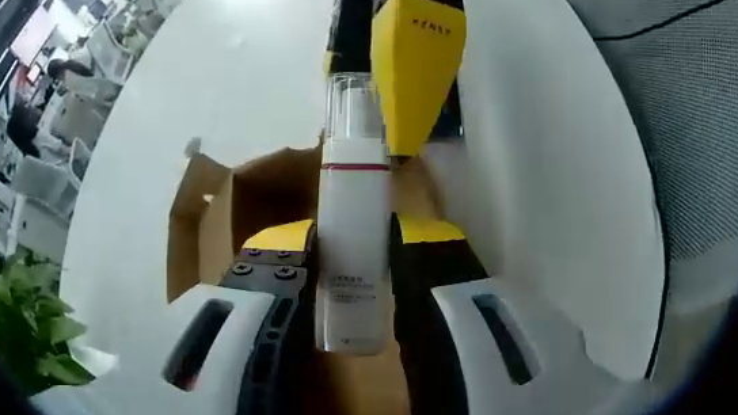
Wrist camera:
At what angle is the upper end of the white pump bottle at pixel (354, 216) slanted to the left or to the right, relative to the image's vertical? 0°
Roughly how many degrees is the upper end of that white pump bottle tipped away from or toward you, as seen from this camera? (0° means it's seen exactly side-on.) 3° away from me
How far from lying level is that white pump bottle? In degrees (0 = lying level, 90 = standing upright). 11°
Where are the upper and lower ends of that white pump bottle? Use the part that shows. (354, 72) and (352, 356)
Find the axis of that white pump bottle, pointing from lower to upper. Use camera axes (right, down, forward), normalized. (-0.01, -1.00, 0.07)
